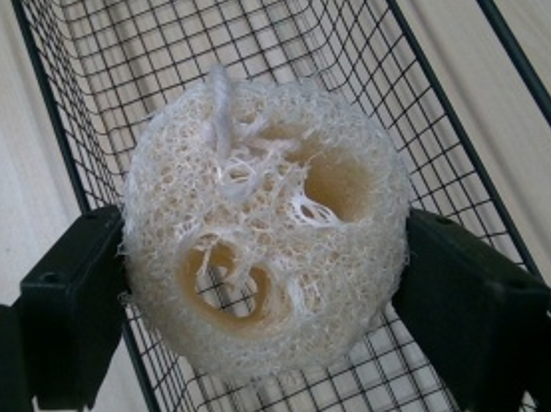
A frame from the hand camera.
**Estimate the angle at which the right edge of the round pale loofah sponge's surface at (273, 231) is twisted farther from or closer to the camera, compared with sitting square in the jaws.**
4° farther from the camera

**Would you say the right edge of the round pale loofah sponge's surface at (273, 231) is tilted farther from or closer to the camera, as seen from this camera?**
farther from the camera

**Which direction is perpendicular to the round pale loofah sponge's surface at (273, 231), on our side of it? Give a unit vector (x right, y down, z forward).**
(0.20, -0.04, -0.98)

